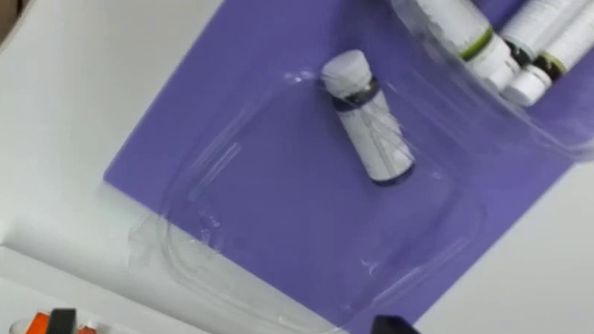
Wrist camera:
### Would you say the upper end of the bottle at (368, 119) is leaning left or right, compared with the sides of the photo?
Left.

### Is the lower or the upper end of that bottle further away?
Lower.

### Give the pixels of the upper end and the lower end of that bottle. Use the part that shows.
(337, 55) and (399, 182)

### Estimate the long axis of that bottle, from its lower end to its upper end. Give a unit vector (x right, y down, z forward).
x=-0.45, y=-0.75, z=-0.49

